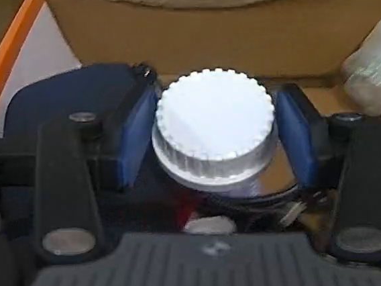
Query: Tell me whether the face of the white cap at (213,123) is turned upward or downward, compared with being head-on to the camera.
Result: Upward
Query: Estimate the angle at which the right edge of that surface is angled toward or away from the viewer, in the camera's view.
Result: Toward the viewer by 1°
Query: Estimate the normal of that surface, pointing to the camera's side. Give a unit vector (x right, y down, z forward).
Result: (-0.05, -0.62, -0.78)
